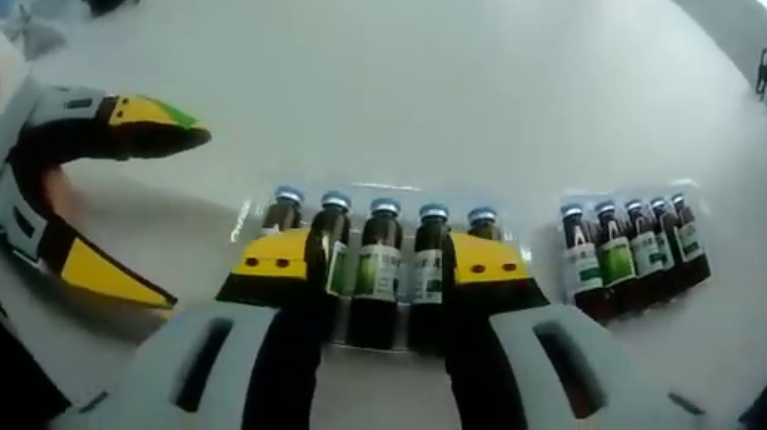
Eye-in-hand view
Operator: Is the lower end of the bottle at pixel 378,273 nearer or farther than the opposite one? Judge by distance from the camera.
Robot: Nearer.
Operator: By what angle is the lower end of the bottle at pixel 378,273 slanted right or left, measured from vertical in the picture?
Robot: Left by 7 degrees.
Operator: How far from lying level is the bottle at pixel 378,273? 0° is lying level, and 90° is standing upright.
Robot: 12 degrees.
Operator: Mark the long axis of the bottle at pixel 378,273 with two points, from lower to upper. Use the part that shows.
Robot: 369,347 and 386,198
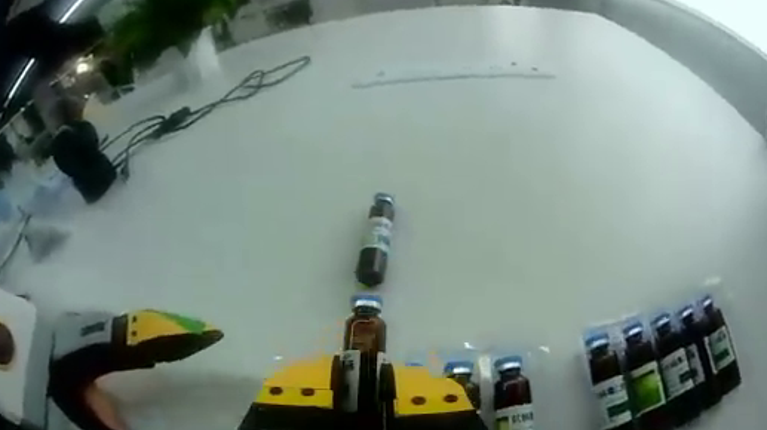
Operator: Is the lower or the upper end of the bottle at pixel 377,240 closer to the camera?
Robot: Lower.
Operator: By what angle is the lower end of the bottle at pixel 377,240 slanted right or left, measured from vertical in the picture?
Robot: Left by 12 degrees.
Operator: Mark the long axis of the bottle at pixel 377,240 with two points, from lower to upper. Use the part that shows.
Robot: 367,286 and 387,194
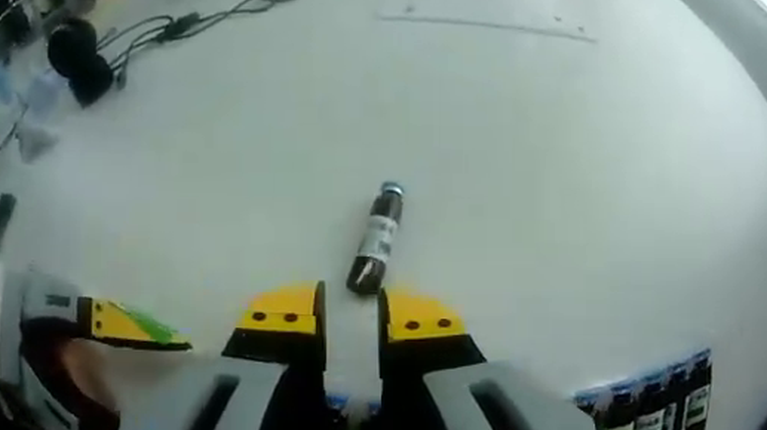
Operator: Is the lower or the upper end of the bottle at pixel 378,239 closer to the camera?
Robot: Lower.
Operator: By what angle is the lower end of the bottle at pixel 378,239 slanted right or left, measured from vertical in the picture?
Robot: Left by 18 degrees.
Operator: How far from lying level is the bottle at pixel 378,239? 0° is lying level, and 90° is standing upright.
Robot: 1 degree.
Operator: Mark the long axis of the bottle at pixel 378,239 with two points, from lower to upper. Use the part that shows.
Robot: 359,294 and 395,183
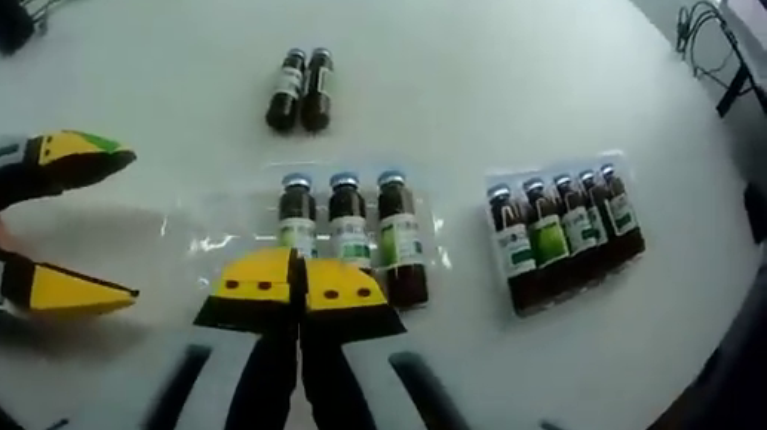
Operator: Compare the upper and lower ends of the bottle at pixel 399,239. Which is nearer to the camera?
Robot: Lower.
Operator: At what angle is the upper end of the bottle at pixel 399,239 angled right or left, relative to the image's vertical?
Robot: Left by 7 degrees.
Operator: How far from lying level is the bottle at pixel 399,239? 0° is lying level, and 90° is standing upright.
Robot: 3 degrees.
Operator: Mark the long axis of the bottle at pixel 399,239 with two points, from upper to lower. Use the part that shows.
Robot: 390,170 and 406,308
